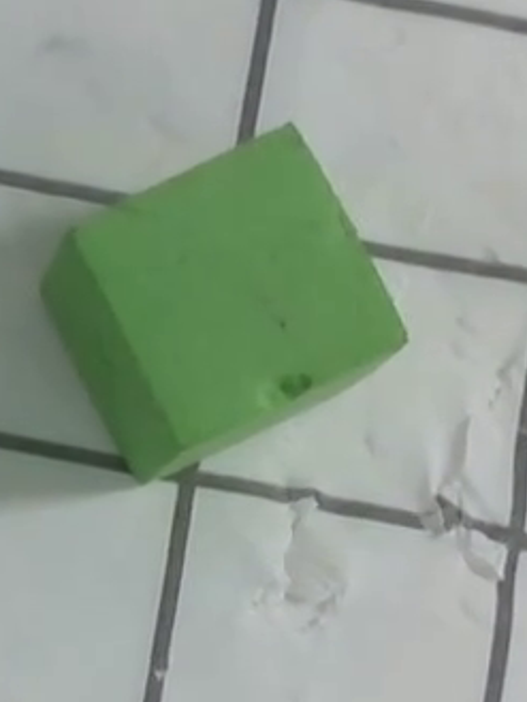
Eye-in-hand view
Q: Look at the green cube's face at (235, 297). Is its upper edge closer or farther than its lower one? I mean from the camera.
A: Farther
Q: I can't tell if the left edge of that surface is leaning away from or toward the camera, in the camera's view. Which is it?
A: Toward
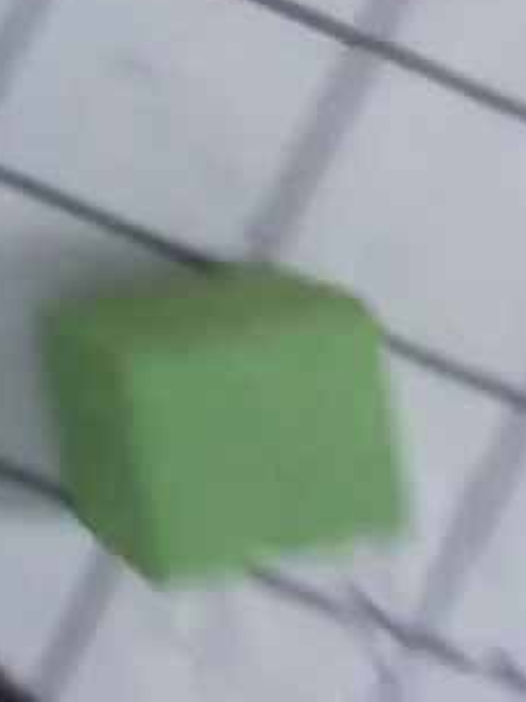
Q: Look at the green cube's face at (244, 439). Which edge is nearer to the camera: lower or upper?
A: Upper
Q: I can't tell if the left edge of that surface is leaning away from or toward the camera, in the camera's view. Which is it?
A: Toward
